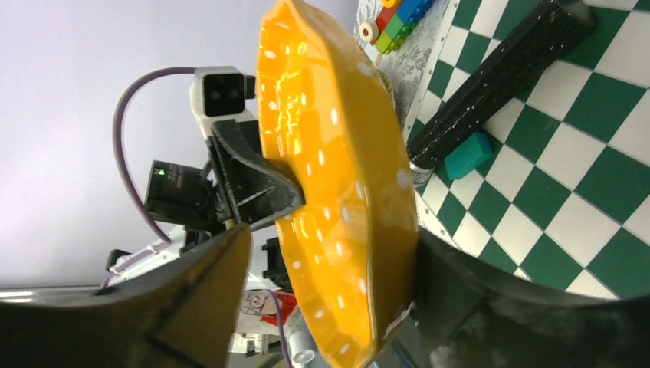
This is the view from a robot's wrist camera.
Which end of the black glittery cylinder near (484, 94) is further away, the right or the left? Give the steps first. Ends: left (412, 165); right (581, 1)
Axis, right to left (right, down, forward): x=-0.32, y=0.47, z=0.82
Result: The left end.
